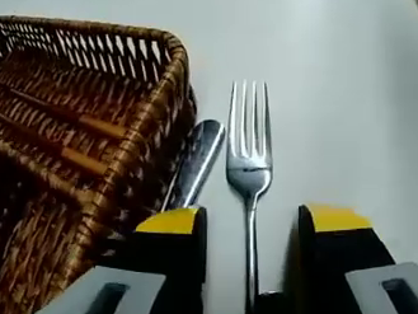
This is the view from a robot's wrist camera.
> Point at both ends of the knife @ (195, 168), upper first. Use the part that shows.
(216, 119) and (175, 216)
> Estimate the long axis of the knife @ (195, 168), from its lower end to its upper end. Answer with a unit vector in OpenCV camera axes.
x=0.35, y=-0.85, z=0.40
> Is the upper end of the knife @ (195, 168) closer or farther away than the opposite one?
Farther away.
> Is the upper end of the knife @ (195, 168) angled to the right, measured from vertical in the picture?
Yep.
